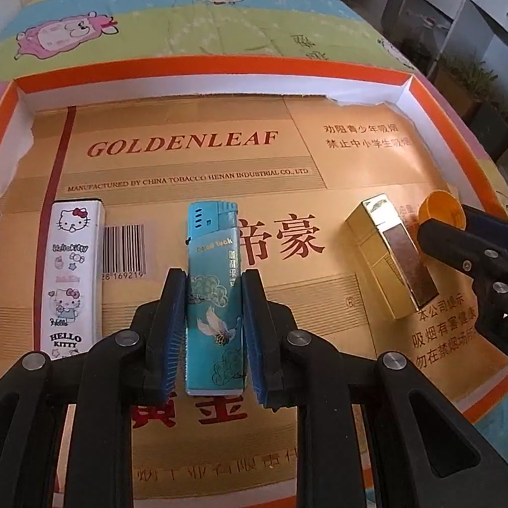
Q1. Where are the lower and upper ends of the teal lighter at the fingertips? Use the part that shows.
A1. (215, 395) and (211, 201)

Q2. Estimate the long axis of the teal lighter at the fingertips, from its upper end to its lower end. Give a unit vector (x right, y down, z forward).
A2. [0.08, 0.92, -0.37]

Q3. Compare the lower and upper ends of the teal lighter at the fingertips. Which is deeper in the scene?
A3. upper

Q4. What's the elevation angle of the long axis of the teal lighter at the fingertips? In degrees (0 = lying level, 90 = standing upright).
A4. 2 degrees

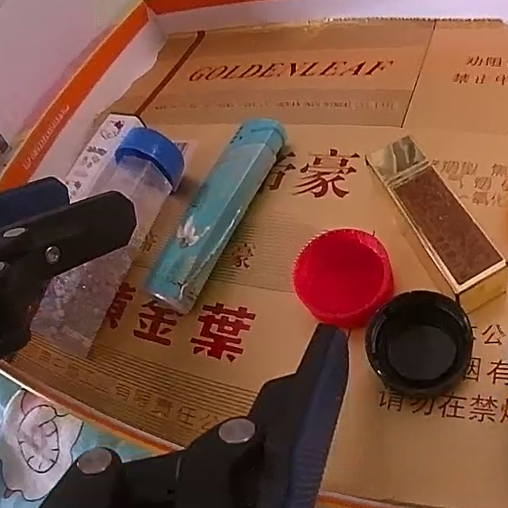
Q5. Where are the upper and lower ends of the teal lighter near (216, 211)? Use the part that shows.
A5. (272, 117) and (164, 307)

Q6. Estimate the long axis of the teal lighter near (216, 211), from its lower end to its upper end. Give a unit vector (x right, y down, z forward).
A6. [0.43, -0.84, 0.32]

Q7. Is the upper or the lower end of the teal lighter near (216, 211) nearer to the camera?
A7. lower

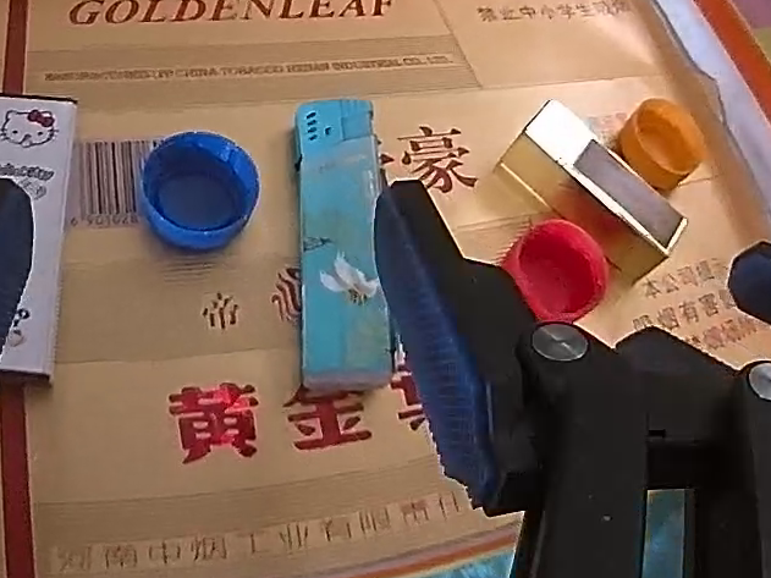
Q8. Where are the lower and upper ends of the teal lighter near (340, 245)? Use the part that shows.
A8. (342, 390) and (334, 99)

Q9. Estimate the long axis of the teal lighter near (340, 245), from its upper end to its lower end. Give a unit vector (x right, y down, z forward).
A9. [0.06, 0.93, -0.37]

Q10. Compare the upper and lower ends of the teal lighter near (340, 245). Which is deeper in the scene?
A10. upper

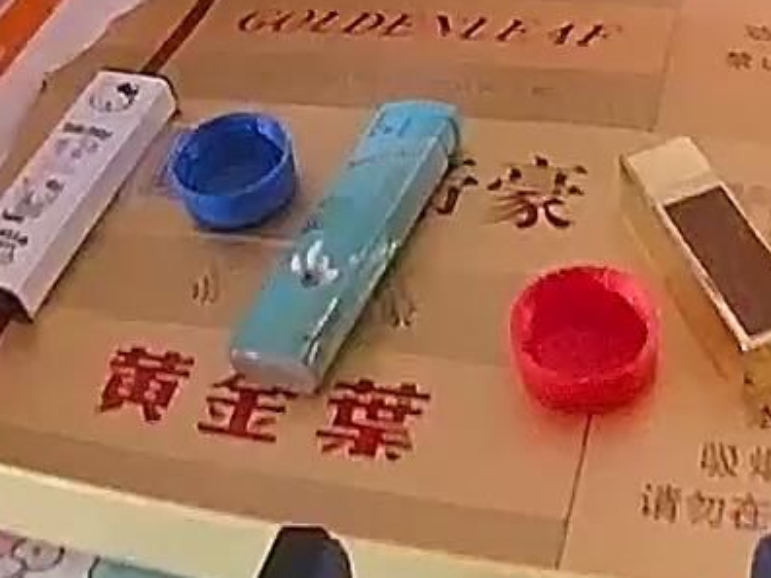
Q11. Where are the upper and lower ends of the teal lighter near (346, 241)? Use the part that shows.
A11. (437, 98) and (258, 385)

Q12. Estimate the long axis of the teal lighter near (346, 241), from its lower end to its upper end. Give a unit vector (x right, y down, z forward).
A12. [0.43, -0.74, 0.52]

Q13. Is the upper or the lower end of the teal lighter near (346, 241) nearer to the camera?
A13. lower

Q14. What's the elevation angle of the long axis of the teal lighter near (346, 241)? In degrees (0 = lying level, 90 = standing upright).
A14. 3 degrees

